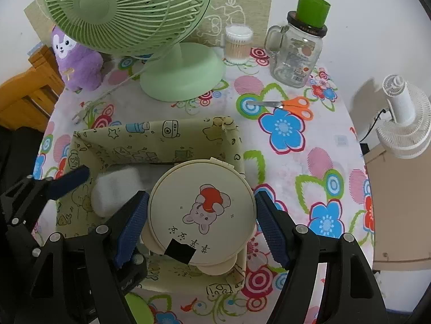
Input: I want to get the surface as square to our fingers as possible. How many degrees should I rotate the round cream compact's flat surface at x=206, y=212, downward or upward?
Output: Turn it 32° down
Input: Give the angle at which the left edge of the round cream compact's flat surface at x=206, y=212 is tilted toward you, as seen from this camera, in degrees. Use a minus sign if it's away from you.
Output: 0
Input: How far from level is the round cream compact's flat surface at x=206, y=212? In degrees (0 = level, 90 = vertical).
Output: 7°
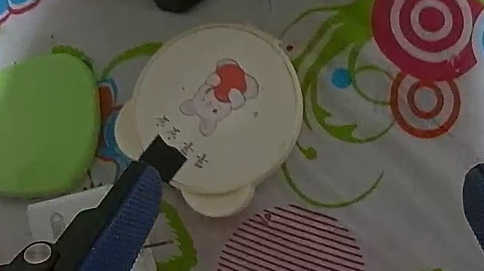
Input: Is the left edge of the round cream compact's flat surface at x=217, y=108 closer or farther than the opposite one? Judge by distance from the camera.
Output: Farther
